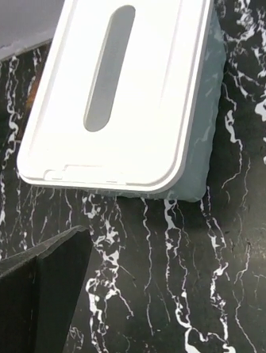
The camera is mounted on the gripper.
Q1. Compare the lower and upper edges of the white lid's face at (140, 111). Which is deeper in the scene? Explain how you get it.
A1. Normal (right, down, forward): x=-0.51, y=-0.31, z=-0.81
Result: the upper edge

